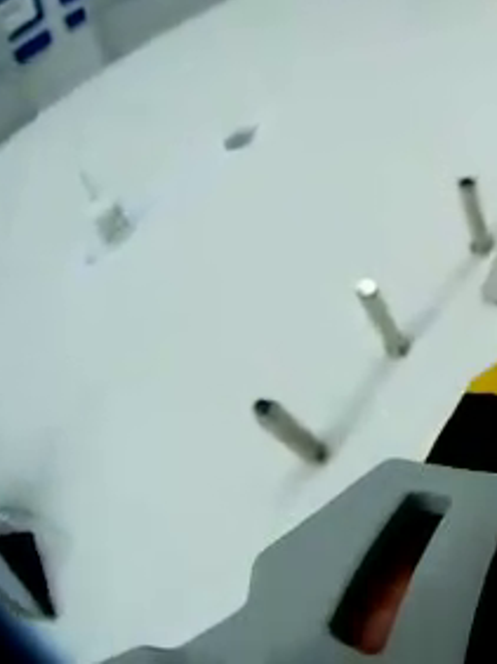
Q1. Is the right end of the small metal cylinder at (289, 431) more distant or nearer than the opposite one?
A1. More distant.

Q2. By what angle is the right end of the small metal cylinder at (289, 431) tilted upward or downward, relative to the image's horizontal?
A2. Down by 40°.

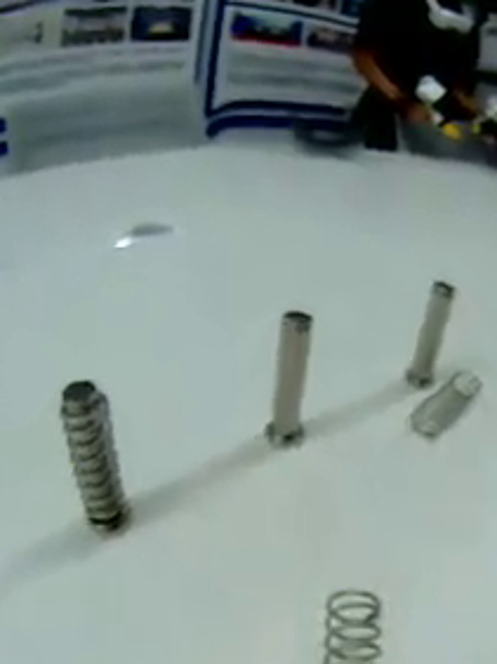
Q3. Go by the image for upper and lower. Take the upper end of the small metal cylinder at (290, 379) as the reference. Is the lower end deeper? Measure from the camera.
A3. Yes.

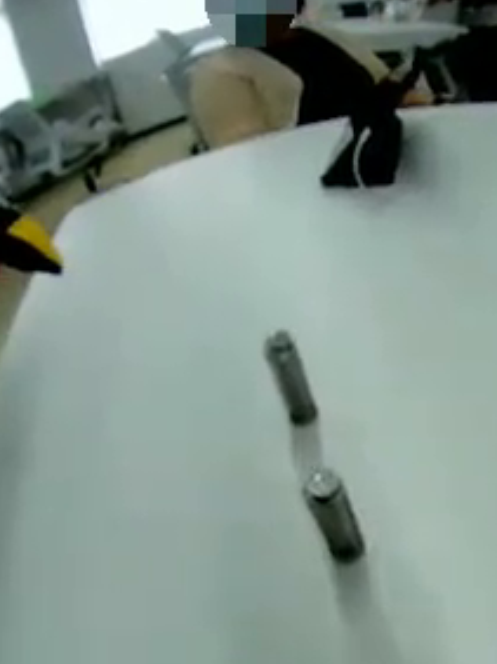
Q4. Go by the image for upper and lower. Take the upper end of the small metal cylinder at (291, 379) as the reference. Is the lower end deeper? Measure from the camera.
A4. Yes.

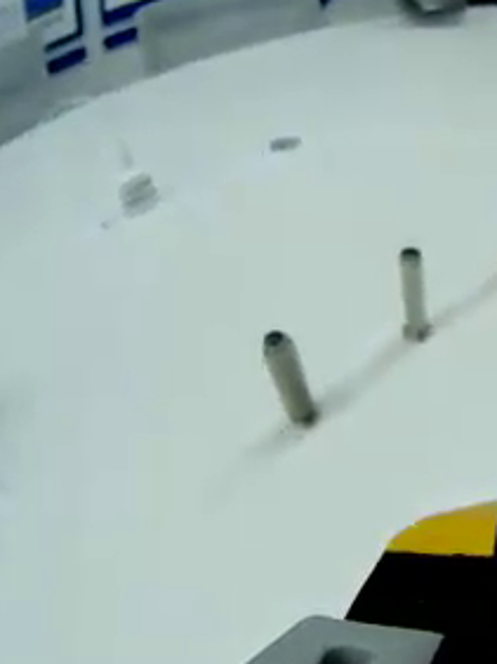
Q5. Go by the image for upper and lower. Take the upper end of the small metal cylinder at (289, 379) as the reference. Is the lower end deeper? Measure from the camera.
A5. Yes.

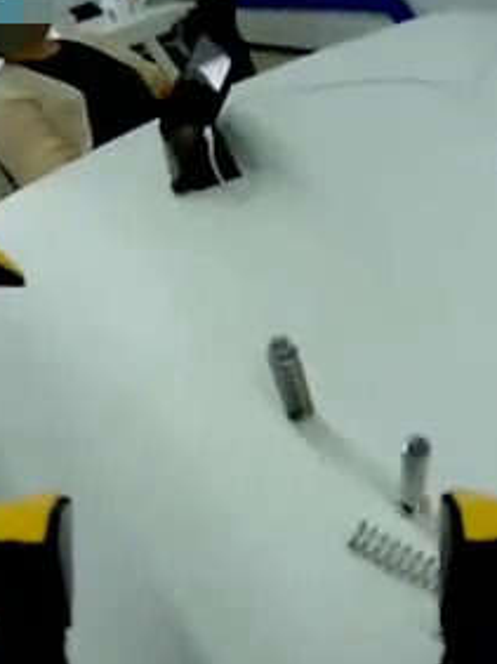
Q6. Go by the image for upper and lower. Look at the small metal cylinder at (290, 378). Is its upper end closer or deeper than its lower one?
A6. Closer.

